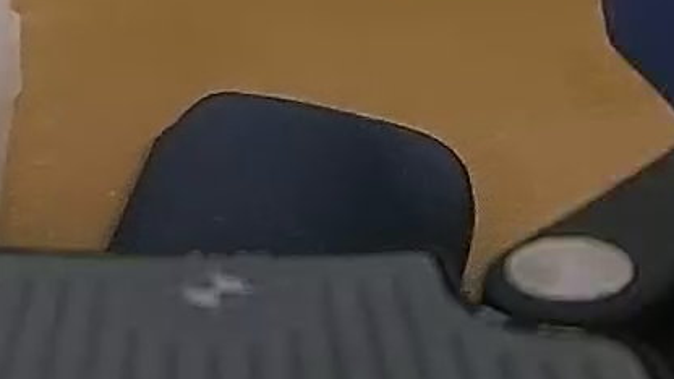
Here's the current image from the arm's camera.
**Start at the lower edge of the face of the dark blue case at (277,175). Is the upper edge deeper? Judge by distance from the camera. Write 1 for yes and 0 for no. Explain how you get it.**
Normal (right, down, forward): [0.10, -0.66, -0.74]
Result: 1

